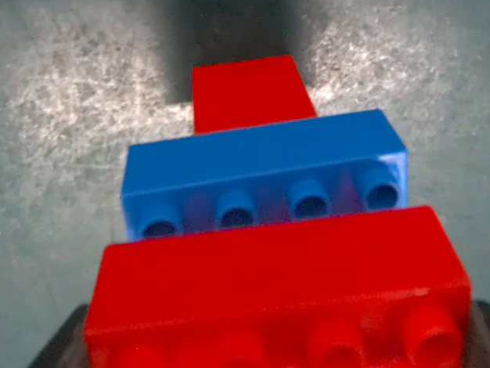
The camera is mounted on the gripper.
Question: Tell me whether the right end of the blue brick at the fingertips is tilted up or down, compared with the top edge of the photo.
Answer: Up

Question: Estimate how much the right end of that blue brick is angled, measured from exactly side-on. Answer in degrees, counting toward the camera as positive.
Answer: -5

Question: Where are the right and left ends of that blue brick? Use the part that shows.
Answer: (407,150) and (122,199)

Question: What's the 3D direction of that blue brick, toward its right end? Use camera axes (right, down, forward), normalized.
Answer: (0.99, -0.15, 0.04)

